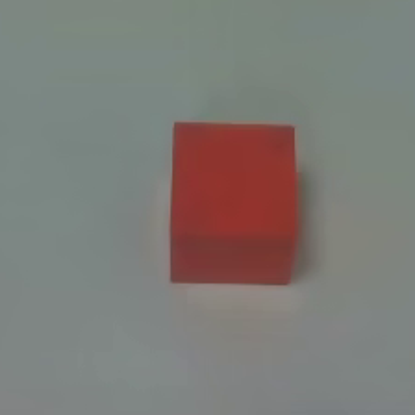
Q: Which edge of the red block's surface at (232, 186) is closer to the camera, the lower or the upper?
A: lower
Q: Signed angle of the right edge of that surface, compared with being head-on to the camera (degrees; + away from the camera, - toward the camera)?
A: 3
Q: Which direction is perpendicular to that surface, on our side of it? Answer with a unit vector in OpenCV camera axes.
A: (0.03, -0.44, -0.90)
